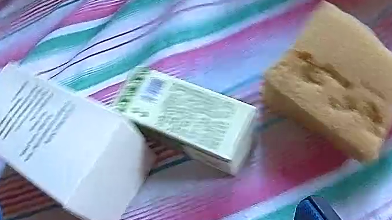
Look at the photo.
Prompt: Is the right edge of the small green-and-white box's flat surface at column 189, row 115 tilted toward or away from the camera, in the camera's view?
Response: toward the camera

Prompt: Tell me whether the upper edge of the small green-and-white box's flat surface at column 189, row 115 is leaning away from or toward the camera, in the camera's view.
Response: away from the camera

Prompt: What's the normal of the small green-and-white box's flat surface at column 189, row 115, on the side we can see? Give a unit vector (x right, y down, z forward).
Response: x=-0.18, y=-0.44, z=-0.88

